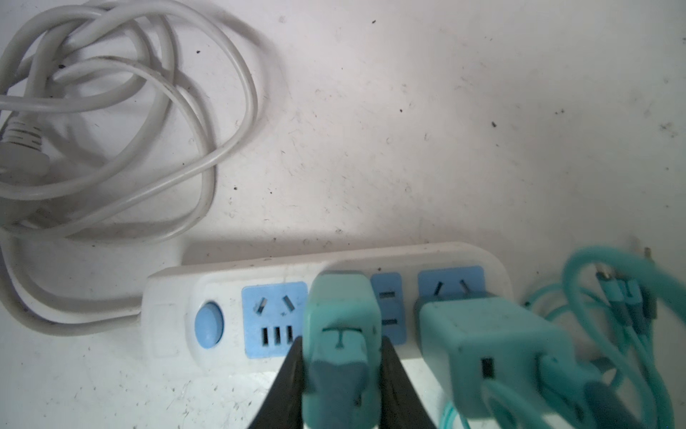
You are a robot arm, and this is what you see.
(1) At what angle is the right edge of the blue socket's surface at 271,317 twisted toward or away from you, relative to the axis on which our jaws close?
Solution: 1° toward.
